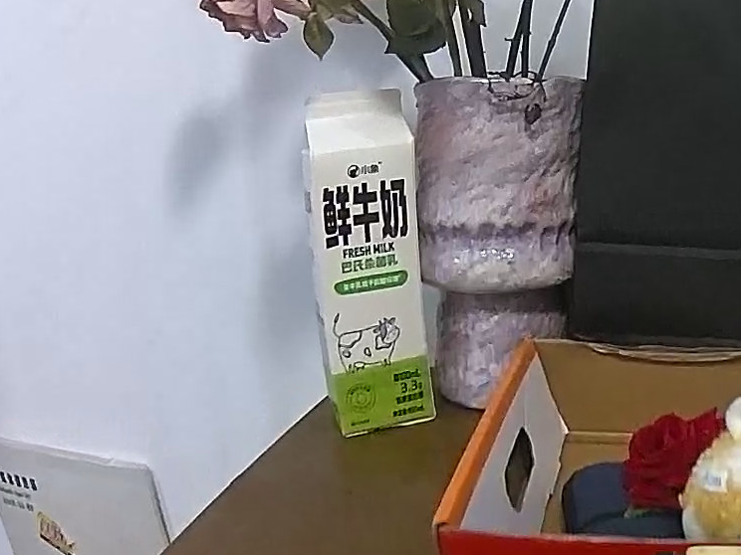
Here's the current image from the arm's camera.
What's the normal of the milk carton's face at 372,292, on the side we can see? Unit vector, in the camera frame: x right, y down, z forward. [0.16, 0.18, -0.97]
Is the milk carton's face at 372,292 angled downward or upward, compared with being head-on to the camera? down
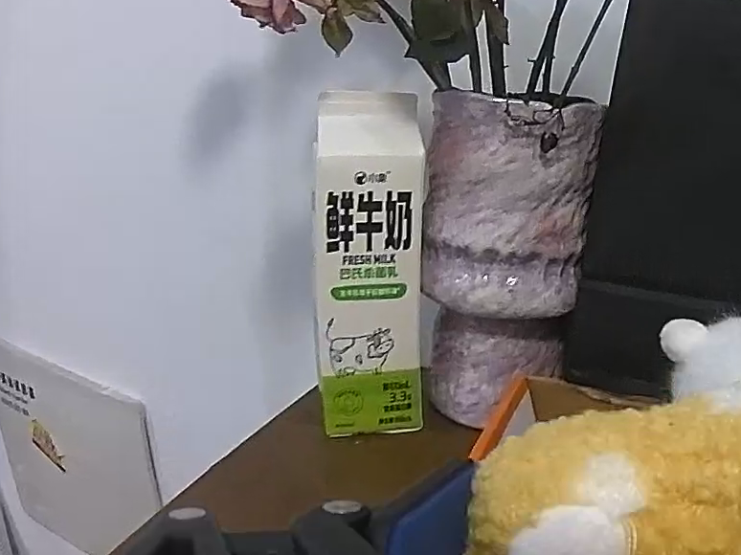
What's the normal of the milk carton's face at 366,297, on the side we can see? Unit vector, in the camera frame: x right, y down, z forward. [0.11, 0.28, -0.95]
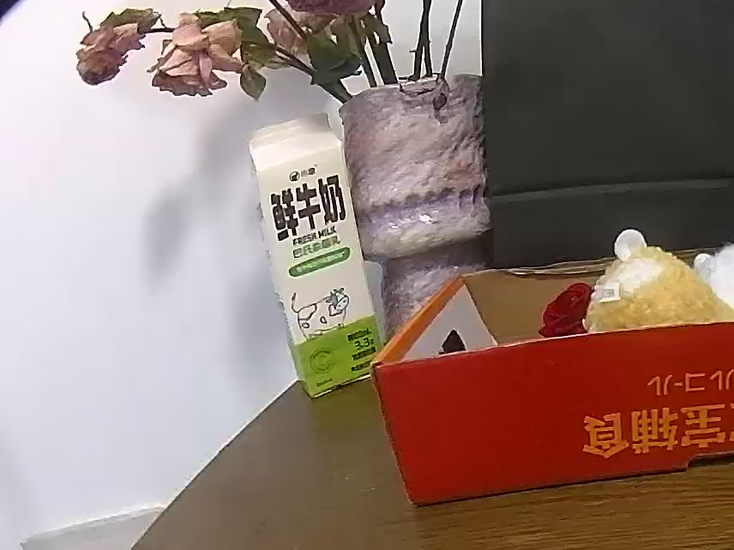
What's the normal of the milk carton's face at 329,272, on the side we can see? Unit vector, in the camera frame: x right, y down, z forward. [0.23, 0.03, -0.97]
